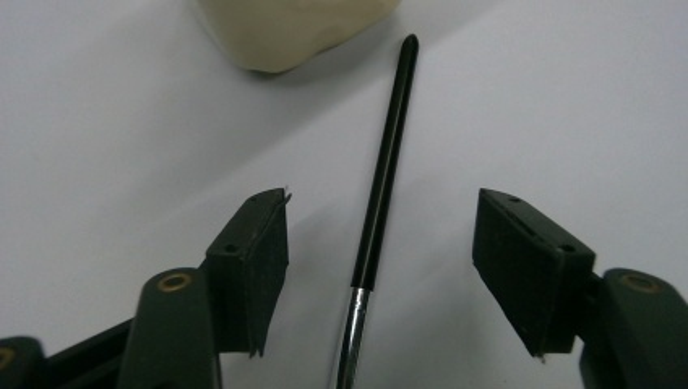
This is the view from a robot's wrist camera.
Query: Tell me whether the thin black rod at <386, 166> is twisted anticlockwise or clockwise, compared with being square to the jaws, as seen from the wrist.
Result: Clockwise
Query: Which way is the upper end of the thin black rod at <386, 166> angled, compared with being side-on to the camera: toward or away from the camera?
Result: Away from the camera
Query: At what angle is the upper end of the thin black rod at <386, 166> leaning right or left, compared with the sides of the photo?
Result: 11 degrees right
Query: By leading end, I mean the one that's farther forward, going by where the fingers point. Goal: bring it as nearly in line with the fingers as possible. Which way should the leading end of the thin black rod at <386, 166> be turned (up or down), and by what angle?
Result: Turn it 54 degrees down
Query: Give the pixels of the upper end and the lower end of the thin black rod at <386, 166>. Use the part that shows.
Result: <411, 36> and <362, 288>
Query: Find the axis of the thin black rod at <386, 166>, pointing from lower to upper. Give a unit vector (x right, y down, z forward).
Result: [0.21, -0.93, 0.30]
